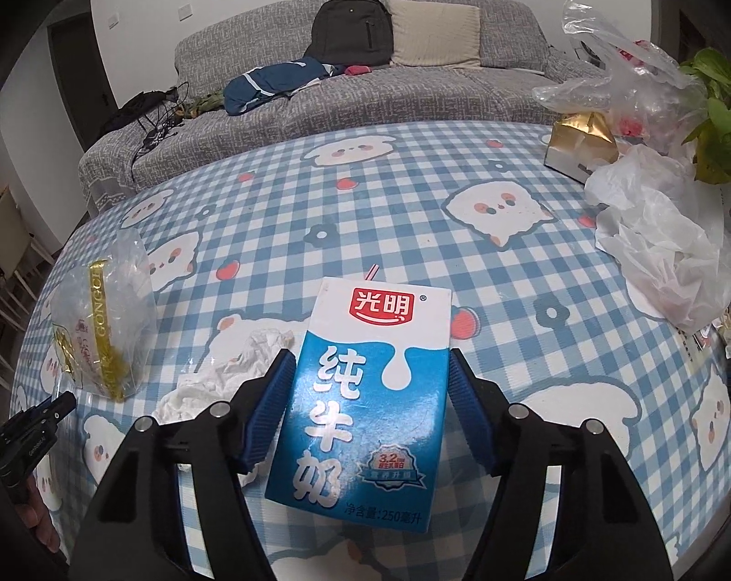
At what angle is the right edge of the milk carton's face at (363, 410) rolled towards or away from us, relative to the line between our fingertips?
towards by 3°
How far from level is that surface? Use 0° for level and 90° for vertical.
2°
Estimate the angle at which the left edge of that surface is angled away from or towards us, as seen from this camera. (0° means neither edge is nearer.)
away by 5°
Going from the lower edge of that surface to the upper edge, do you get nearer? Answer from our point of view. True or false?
false
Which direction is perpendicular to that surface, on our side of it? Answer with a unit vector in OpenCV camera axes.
x=-0.08, y=-0.57, z=-0.81
